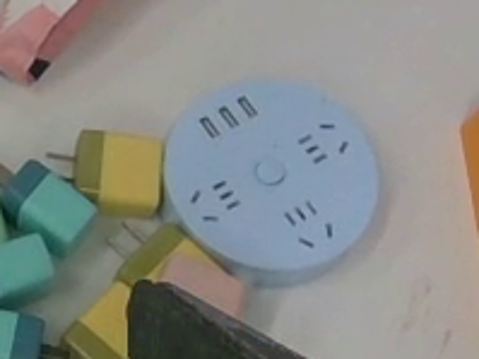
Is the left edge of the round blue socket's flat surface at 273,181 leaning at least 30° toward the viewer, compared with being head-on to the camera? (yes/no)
No.
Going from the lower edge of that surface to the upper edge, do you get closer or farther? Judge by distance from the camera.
Farther.
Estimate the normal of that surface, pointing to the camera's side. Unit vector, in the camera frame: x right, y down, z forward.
(0.22, -0.37, -0.90)
